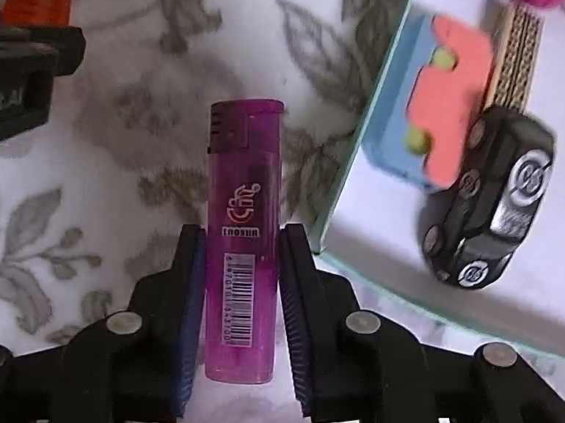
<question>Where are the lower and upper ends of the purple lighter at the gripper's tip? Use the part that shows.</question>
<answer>(240, 383) and (245, 99)</answer>
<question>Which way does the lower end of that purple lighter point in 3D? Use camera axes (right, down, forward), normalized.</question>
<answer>[-0.01, 1.00, 0.02]</answer>
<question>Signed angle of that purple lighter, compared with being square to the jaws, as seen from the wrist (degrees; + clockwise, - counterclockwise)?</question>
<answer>1</answer>
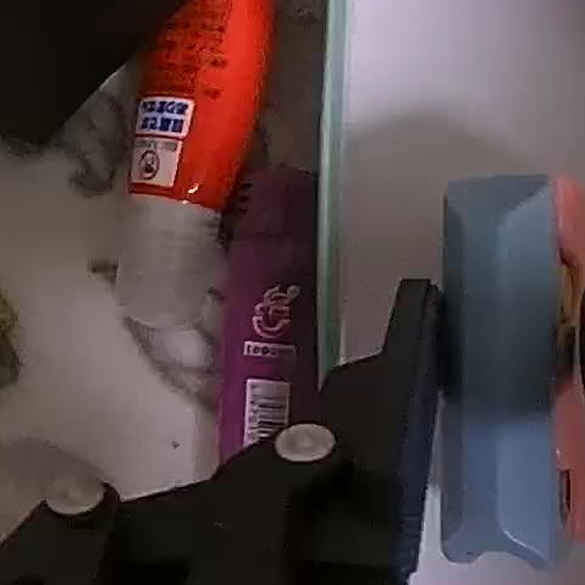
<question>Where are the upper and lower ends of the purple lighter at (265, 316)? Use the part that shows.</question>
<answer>(282, 166) and (254, 465)</answer>
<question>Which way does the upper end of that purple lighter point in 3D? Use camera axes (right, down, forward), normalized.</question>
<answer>[0.11, -0.99, 0.05]</answer>
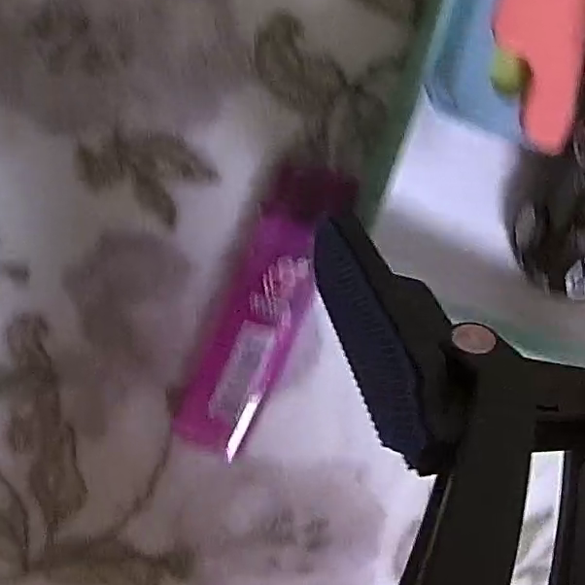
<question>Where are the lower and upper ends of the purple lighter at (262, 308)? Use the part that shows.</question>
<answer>(202, 449) and (313, 163)</answer>
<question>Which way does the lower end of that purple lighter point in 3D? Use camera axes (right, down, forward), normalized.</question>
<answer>[-0.33, 0.92, 0.19]</answer>
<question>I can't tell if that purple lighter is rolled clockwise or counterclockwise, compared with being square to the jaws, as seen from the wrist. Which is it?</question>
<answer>Clockwise.</answer>
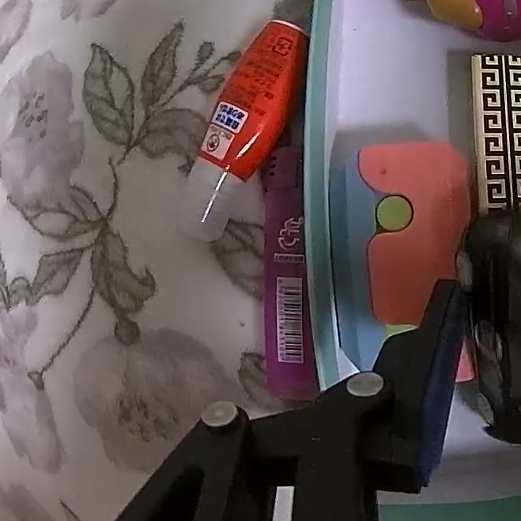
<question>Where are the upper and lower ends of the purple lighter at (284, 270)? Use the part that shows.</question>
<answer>(286, 139) and (293, 400)</answer>
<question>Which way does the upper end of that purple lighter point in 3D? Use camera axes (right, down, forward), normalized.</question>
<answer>[0.01, -1.00, 0.07]</answer>
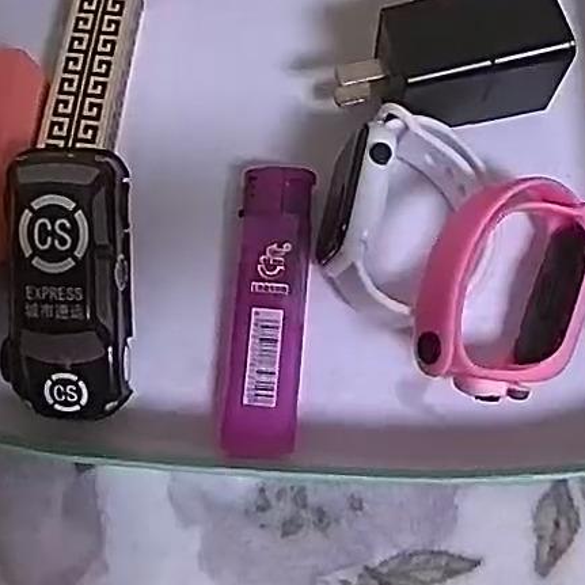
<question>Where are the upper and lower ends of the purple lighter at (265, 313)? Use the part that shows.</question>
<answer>(279, 164) and (251, 461)</answer>
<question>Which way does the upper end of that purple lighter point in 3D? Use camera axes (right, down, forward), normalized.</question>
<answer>[0.07, -0.97, 0.23]</answer>
